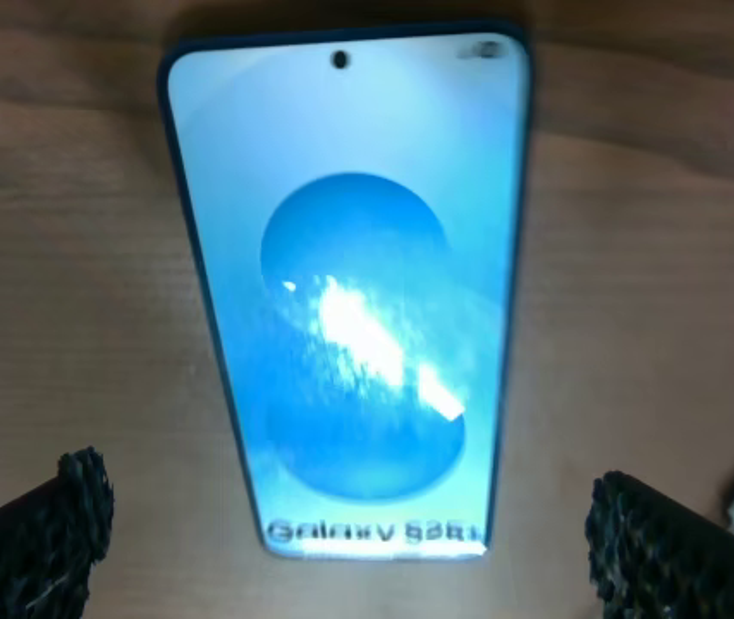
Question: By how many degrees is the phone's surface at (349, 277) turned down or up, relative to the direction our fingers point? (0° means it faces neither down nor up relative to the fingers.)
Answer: Down by 4 degrees

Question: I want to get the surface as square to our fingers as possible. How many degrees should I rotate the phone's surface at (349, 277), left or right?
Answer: Turn it right by 3 degrees

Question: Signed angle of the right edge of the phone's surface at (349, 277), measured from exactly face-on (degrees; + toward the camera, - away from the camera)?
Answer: 3

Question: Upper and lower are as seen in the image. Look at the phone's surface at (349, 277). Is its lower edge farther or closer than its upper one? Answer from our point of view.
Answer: Farther

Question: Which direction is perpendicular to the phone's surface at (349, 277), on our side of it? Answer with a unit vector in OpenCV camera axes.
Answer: x=-0.02, y=0.49, z=-0.87

